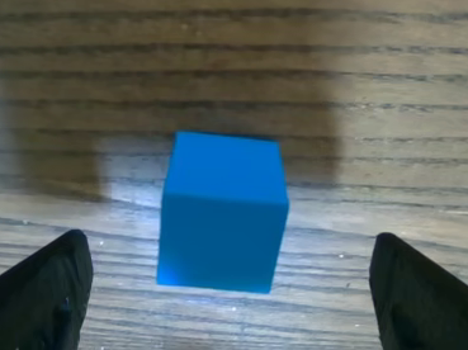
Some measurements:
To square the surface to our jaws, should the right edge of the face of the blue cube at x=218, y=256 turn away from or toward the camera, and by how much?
Turn it toward the camera by 2°

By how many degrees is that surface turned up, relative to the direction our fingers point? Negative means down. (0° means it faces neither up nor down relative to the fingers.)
7

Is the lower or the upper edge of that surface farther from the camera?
Lower

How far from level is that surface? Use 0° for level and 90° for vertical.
2°

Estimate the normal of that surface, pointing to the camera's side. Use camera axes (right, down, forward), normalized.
x=0.02, y=0.47, z=-0.88

